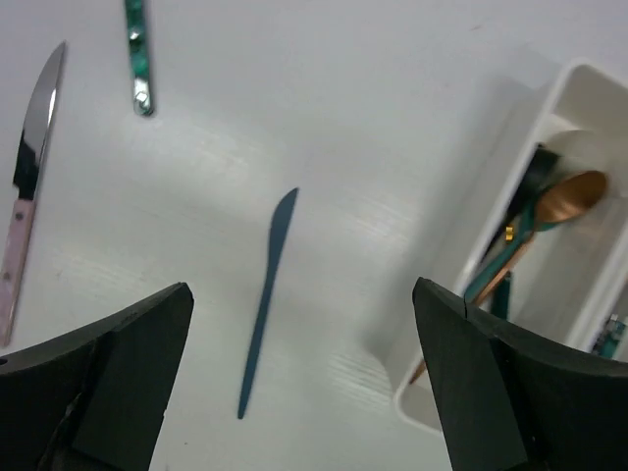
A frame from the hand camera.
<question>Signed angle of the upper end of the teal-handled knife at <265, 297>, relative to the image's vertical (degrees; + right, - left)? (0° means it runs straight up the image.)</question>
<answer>12</answer>
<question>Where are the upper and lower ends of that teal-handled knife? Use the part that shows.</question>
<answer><289, 186> and <240, 418></answer>
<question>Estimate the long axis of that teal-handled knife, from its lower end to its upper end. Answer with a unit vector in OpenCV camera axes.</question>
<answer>[0.21, -0.98, -0.03]</answer>
